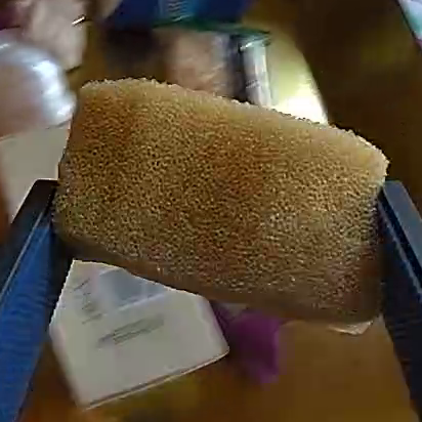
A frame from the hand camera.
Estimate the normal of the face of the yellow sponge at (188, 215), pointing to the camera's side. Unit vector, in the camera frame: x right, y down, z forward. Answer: (0.05, -0.23, -0.97)
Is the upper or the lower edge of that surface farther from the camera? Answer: upper
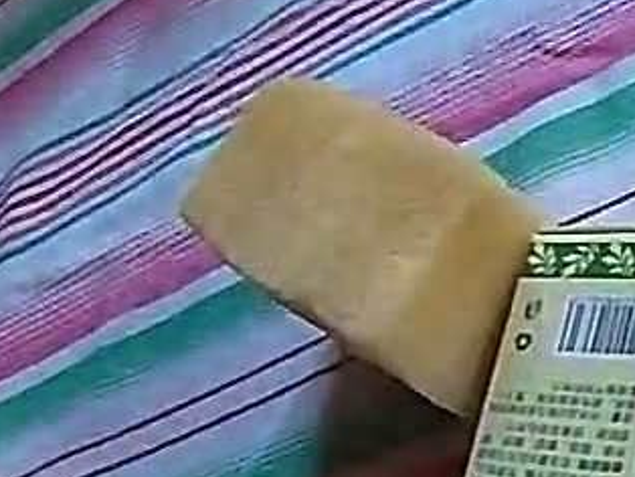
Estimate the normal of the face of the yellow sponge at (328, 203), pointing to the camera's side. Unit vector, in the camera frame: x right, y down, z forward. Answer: (-0.58, -0.47, -0.67)
